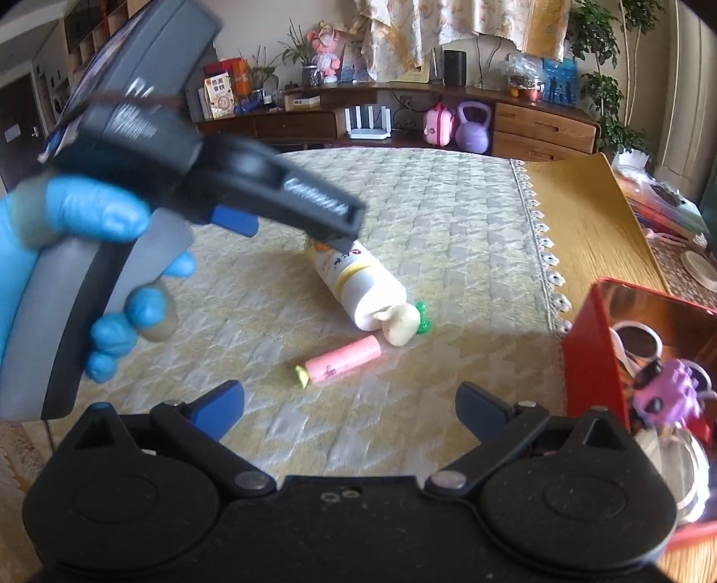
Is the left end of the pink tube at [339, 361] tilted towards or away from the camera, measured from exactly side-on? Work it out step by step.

Ends: left [298, 379]; right [379, 343]
Axis, right to left (right, down, forward): [-0.89, 0.35, -0.29]
Result: towards

